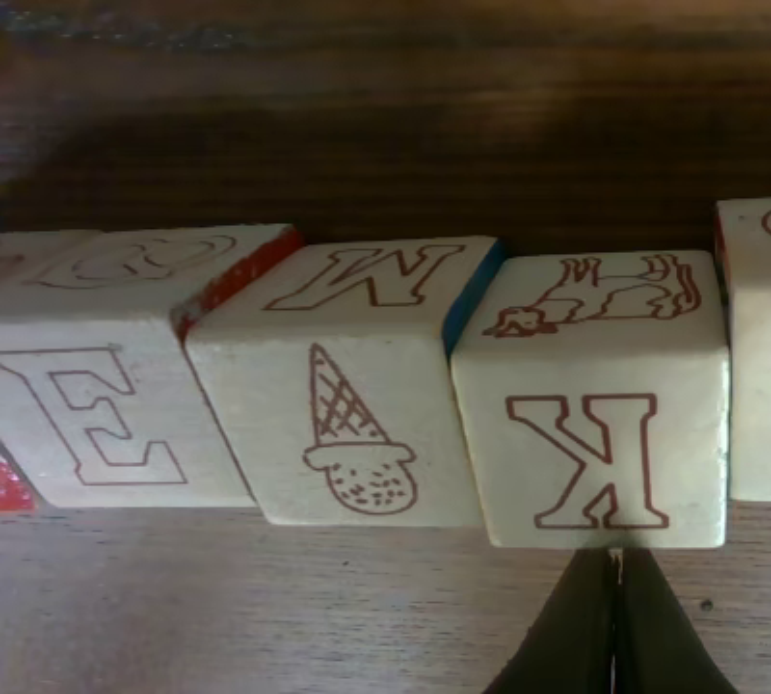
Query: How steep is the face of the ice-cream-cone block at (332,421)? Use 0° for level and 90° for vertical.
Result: 0°
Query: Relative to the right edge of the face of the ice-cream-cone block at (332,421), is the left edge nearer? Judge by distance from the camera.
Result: no
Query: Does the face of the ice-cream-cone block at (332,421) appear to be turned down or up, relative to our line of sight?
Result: down
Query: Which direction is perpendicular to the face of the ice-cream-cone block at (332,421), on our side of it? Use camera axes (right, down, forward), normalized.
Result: (-0.36, 0.49, -0.79)
